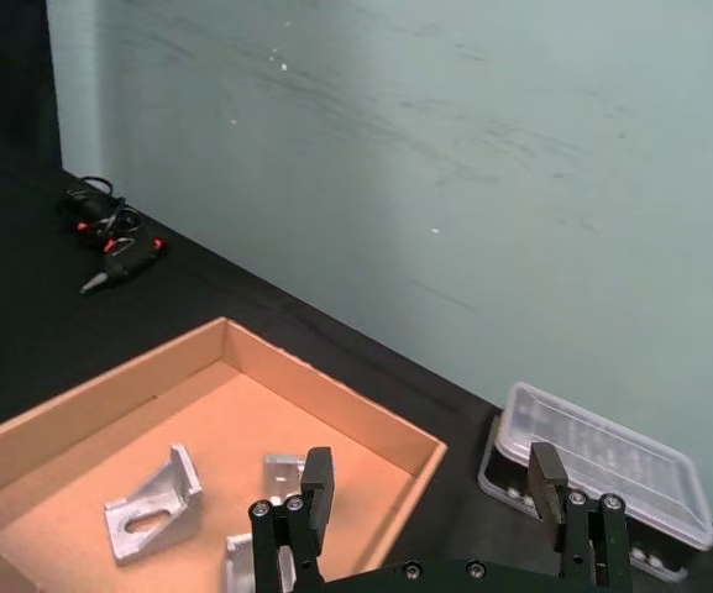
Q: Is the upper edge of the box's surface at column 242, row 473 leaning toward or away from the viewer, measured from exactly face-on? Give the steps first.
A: Normal (right, down, forward): [0.27, -0.84, -0.48]
Result: away
